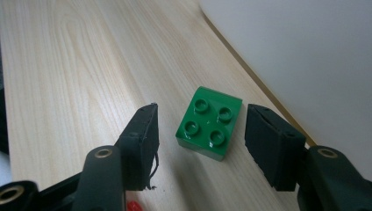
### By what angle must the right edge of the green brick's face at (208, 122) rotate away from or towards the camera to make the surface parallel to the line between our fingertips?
Turn it away from the camera by 5 deg.

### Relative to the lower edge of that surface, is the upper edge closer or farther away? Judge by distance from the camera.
Farther away.

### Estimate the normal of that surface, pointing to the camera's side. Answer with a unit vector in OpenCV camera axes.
x=-0.07, y=-0.44, z=-0.89

